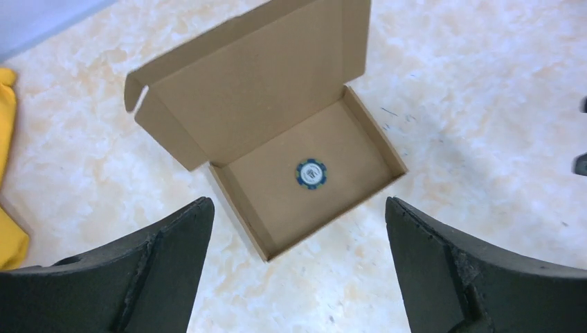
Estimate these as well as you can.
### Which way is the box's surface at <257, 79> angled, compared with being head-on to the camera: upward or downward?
down

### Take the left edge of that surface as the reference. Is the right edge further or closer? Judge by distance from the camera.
further

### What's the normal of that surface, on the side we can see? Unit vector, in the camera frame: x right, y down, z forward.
(0.50, 0.76, -0.42)

